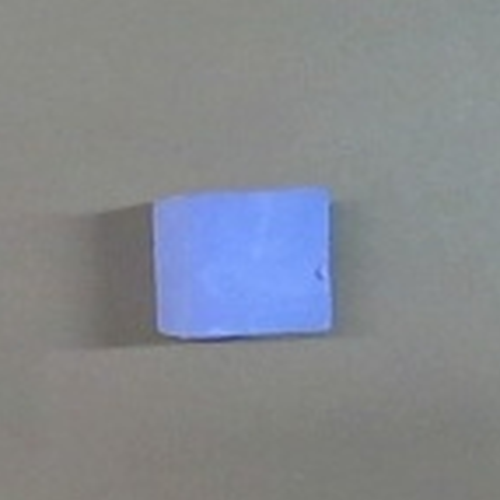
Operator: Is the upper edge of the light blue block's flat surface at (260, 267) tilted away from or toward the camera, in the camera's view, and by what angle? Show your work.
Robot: Normal (right, down, forward): x=0.26, y=-0.04, z=-0.96
Result: 2 degrees away from the camera.
